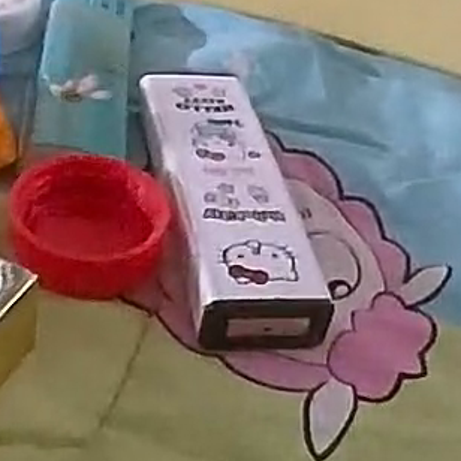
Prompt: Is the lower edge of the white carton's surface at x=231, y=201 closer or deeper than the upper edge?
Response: Closer

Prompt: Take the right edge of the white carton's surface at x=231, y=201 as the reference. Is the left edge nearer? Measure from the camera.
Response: Yes

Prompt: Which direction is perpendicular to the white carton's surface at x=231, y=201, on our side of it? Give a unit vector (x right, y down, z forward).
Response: x=0.16, y=-0.76, z=-0.63

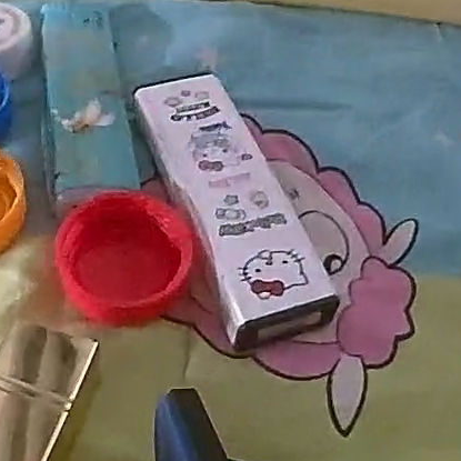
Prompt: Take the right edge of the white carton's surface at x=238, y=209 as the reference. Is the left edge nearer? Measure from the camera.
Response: Yes

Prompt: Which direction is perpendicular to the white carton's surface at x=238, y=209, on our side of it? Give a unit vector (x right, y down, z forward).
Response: x=0.11, y=-0.60, z=-0.79

